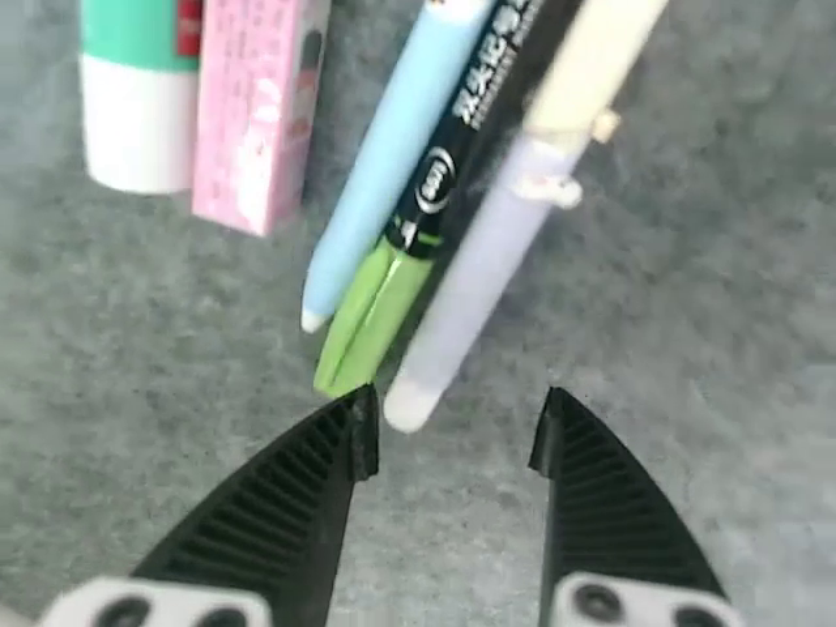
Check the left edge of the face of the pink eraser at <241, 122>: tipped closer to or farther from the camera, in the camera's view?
farther from the camera
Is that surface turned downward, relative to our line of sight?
yes
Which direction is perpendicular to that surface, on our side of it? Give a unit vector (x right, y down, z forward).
x=-0.09, y=0.42, z=-0.90
